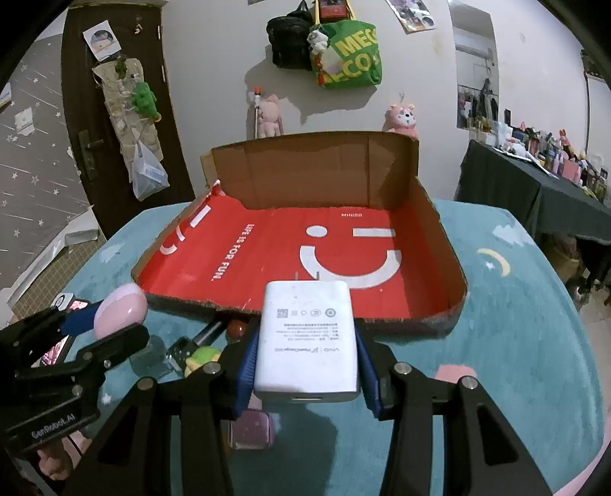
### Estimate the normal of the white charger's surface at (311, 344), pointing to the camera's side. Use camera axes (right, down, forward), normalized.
[-0.03, -0.74, -0.68]

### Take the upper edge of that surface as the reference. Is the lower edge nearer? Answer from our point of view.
Yes

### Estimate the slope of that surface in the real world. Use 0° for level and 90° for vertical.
7 degrees

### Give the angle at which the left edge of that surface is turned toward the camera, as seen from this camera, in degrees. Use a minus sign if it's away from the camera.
-1

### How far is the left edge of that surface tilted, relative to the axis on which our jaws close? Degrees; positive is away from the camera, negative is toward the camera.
2

